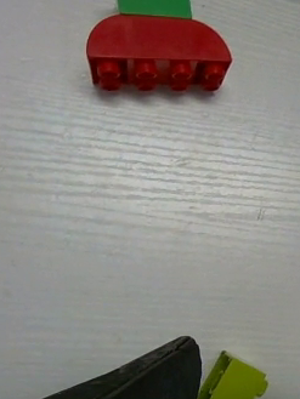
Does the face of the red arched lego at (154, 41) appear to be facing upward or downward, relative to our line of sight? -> up
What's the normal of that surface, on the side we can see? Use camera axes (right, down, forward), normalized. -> x=0.02, y=-0.14, z=-0.99
